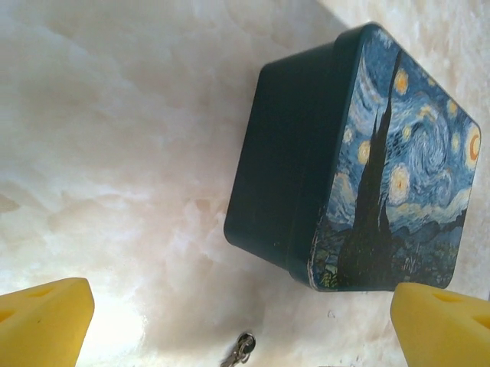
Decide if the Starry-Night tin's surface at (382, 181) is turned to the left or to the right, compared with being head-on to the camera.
Right
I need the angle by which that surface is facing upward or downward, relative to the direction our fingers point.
Up by 19°
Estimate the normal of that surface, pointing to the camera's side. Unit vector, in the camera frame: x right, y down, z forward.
x=0.59, y=0.10, z=-0.80
